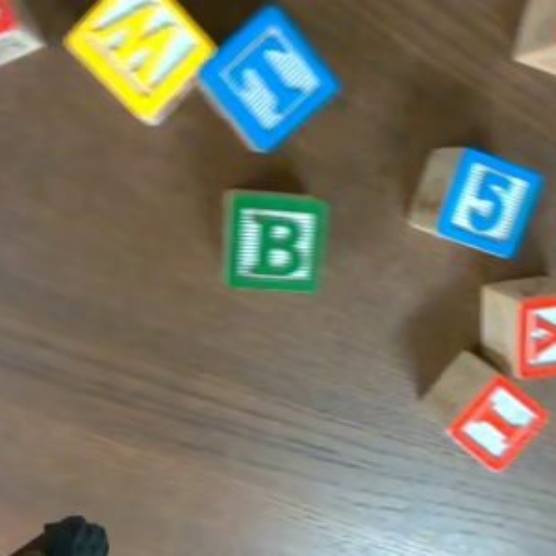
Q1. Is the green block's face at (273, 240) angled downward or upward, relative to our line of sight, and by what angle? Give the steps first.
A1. Normal (right, down, forward): (0.12, 0.19, -0.97)
Result: Downward by 8 degrees

